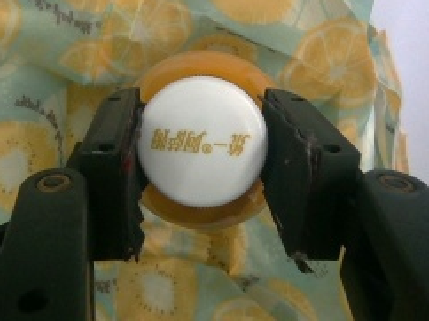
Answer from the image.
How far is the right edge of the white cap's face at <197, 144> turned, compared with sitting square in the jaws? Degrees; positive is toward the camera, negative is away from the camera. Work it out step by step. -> Normal (right, down, forward): x=0.06, y=0.17, z=-0.98
Line between the fingertips: x=0.99, y=-0.01, z=0.12
Result: 4
